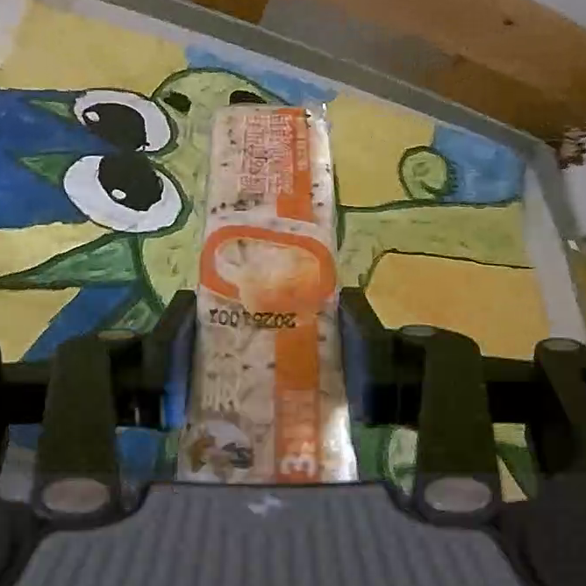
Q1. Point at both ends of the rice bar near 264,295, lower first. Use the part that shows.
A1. 268,485 and 260,104

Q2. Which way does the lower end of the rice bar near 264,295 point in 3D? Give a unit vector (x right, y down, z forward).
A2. (0.04, 0.89, -0.45)

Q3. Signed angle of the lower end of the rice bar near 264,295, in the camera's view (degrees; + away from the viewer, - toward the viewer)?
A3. -29

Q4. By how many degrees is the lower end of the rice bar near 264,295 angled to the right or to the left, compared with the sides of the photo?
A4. 1 deg to the right

